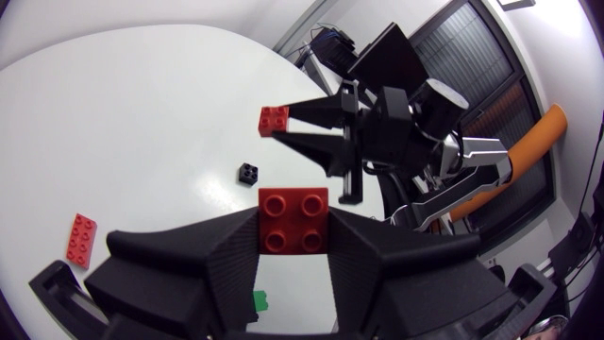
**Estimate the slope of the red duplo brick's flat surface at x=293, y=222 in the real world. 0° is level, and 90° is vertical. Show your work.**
Normal (right, down, forward): (0.03, -0.09, -1.00)
Up: (0.64, -0.50, -0.58)
Result: 50 degrees

